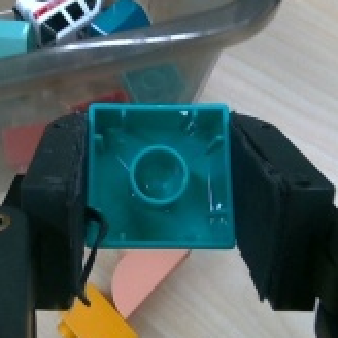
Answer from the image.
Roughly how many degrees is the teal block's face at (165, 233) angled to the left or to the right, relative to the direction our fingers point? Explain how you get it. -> Normal (right, down, forward): (0.07, -0.22, -0.97)
Fingers: (-0.11, -0.41, 0.91)
Result: 3 deg to the left
